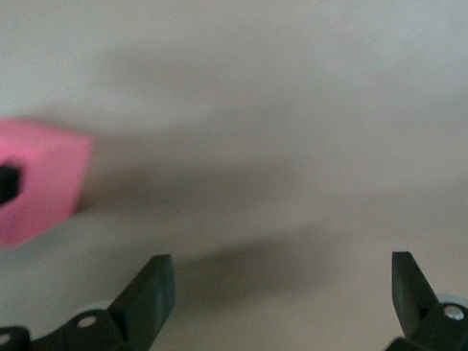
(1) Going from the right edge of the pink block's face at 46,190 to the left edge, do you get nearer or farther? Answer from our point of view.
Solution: nearer
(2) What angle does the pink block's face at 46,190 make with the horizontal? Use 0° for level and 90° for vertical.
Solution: 88 deg
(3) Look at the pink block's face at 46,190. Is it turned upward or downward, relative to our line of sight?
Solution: downward
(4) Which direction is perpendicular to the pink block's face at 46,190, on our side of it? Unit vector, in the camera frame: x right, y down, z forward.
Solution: (0.96, 0.23, -0.14)
